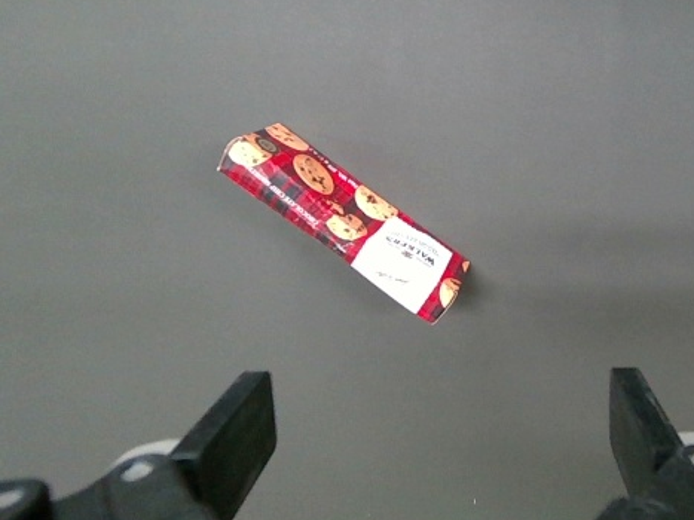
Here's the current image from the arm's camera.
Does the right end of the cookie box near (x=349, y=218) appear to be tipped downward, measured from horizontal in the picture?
Yes.

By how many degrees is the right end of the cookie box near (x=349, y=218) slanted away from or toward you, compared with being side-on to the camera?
7° toward.

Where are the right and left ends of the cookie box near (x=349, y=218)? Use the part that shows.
(x=455, y=298) and (x=237, y=133)

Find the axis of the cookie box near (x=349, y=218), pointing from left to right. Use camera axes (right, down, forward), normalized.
(0.79, 0.61, -0.08)

